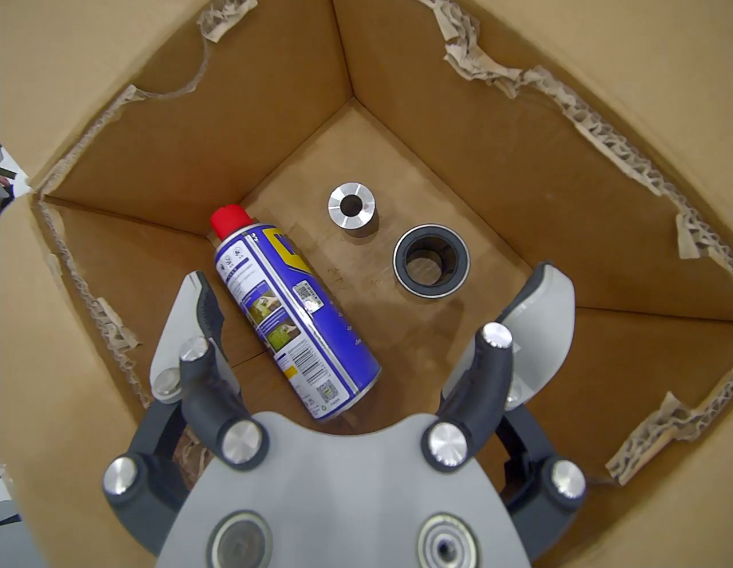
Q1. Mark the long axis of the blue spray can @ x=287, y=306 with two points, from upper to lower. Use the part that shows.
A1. x=222, y=207 and x=354, y=405

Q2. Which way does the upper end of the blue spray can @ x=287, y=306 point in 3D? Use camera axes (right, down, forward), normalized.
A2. [-0.60, -0.80, 0.10]

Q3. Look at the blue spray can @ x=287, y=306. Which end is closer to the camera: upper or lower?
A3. lower

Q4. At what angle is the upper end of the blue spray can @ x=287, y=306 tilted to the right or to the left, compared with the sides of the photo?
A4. 34 degrees left

